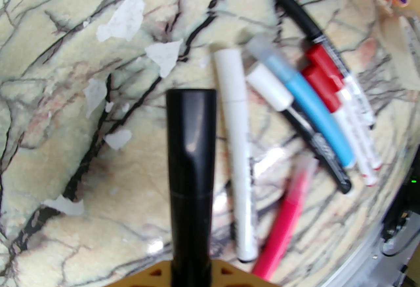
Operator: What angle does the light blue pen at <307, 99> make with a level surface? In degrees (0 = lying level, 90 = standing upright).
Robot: 2 deg.
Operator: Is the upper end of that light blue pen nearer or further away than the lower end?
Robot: Nearer.
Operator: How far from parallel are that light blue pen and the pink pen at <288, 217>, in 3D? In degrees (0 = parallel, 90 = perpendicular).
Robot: 66 deg.
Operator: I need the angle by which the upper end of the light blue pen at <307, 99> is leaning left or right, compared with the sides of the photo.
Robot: 38 deg left.
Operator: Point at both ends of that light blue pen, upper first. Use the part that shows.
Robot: <252, 38> and <352, 166>
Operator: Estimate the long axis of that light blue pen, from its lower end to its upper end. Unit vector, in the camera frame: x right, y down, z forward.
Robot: (-0.74, -0.62, -0.27)
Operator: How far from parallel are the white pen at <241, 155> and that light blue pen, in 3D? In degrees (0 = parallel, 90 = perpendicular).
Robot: 43 deg.
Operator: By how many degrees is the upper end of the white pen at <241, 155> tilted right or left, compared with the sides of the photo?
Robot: 5 deg left.
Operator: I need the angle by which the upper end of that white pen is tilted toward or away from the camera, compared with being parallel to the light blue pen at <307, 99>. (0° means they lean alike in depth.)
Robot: 11 deg away from the camera.
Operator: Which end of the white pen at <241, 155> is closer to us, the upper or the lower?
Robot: The upper end.
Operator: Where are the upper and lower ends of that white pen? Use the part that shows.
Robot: <227, 48> and <245, 262>
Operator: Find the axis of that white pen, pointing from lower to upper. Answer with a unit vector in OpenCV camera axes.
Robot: (-0.12, -0.98, -0.14)
